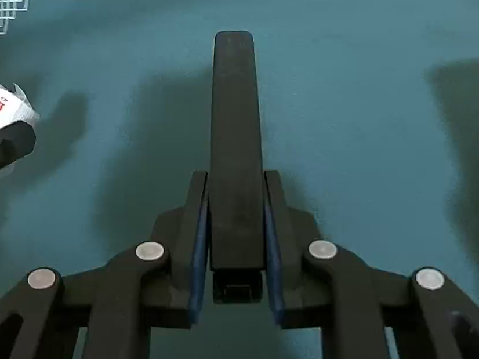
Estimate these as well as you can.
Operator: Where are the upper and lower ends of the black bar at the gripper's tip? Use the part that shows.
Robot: (234, 31) and (238, 303)
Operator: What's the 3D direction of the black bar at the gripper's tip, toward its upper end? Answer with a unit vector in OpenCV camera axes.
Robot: [-0.02, -0.89, 0.46]
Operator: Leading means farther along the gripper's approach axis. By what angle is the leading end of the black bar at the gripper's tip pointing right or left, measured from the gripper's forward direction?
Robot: 0°
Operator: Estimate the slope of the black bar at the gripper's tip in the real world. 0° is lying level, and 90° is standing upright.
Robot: 6°
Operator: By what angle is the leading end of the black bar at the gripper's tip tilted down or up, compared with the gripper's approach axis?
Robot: 34° up
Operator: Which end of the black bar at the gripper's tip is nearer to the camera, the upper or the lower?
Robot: The lower end
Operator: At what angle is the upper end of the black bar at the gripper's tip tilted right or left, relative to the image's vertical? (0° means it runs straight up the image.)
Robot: 1° left
